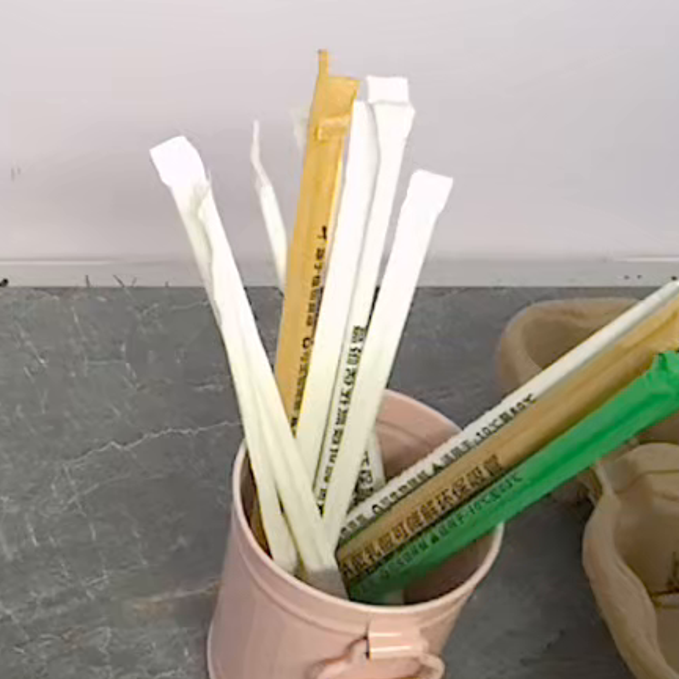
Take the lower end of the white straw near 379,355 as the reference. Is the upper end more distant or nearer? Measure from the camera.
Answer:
nearer
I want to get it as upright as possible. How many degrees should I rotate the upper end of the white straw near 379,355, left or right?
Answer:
turn it right by 1 deg
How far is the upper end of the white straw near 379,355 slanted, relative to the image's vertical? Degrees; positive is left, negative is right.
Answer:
-15
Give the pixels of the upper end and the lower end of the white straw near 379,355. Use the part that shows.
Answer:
429,171 and 331,532
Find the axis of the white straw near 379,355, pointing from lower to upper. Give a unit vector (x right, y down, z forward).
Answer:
[0.25, -0.94, -0.24]
